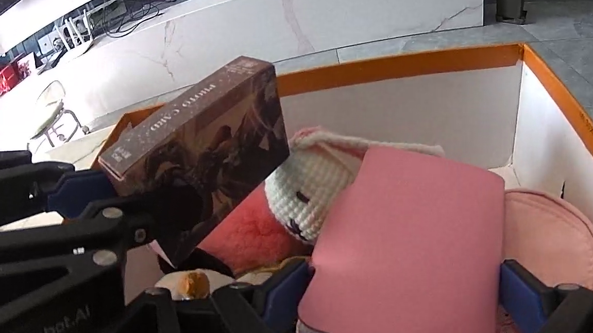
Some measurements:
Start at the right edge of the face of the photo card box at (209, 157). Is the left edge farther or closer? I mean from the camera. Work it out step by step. Normal (right, down, forward): (0.76, 0.26, -0.60)
Result: Closer
